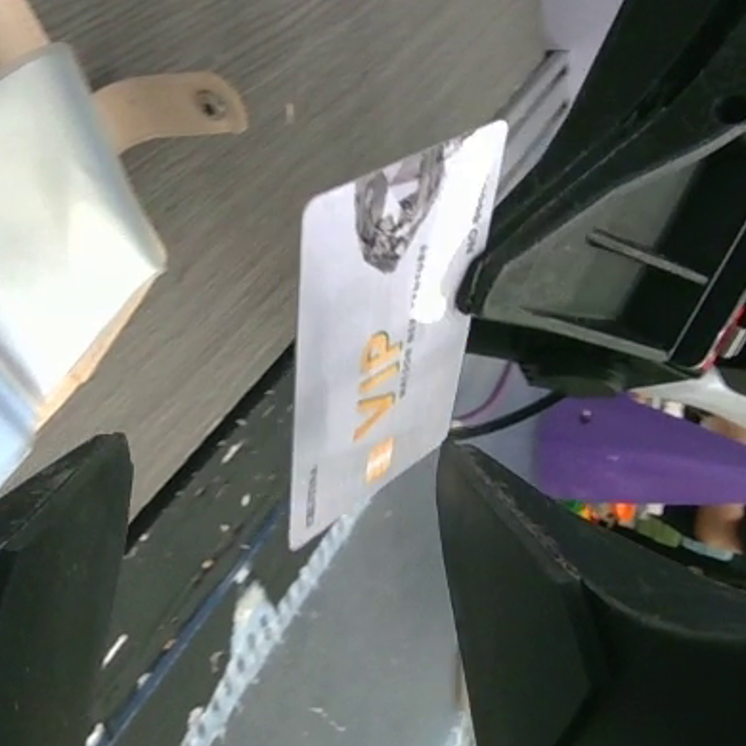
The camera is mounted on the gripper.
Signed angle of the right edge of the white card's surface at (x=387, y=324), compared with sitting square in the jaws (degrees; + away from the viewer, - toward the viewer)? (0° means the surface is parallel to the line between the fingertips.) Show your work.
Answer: Normal (right, down, forward): (0.73, 0.48, -0.49)
Line between the fingertips: (0.99, 0.00, 0.10)
Result: 43
